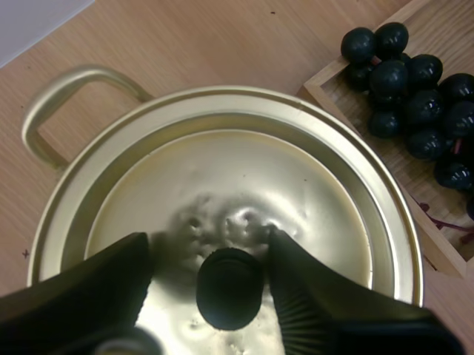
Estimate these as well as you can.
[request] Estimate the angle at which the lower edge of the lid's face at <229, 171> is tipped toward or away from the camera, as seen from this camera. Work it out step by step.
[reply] Normal (right, down, forward): x=0.01, y=-0.05, z=-1.00
Result: 4° toward the camera
